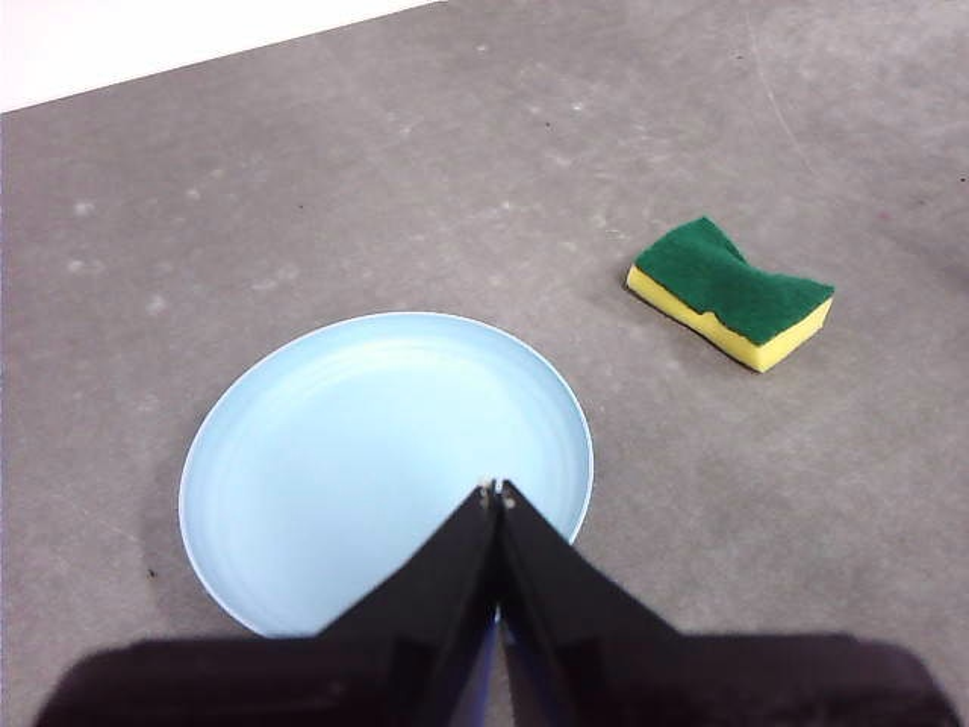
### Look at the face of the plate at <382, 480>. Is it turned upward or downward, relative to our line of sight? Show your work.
Normal (right, down, forward): (-0.04, -0.66, -0.75)
Result: upward

